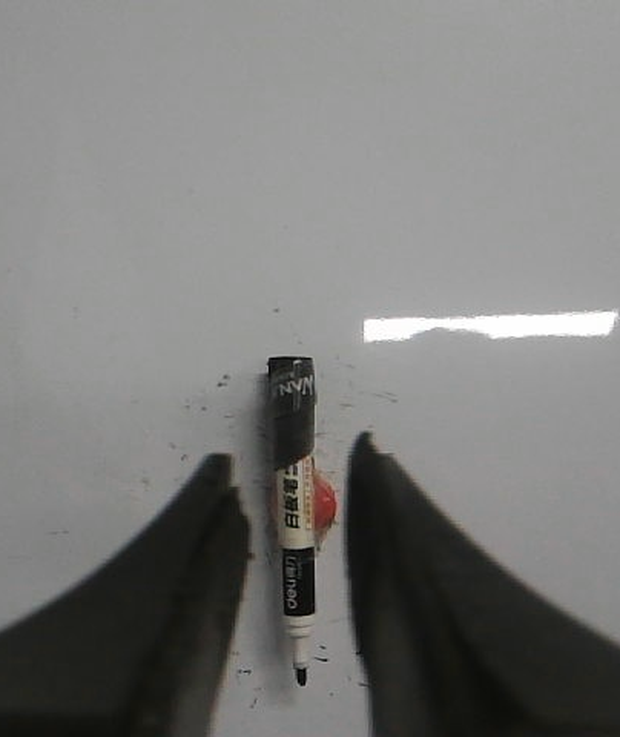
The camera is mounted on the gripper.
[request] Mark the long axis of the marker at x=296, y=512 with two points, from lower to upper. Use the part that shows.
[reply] x=302, y=685 and x=291, y=356
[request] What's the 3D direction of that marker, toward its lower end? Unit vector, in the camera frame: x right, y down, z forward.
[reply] [0.04, 1.00, 0.02]
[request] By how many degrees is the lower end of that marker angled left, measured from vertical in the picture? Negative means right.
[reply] -2
